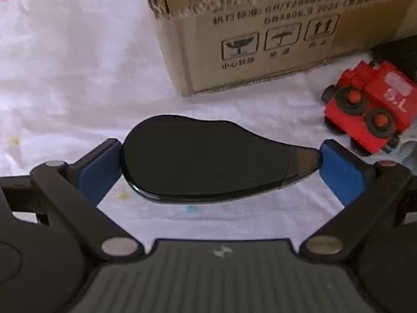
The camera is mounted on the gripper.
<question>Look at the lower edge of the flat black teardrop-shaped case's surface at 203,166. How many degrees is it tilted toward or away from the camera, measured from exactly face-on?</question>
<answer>toward the camera by 24 degrees</answer>
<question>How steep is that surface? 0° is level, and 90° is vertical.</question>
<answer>7 degrees</answer>
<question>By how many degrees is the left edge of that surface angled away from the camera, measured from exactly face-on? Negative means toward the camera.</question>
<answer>5</answer>
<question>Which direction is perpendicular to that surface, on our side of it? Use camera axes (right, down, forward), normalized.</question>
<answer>[-0.07, -0.43, -0.90]</answer>
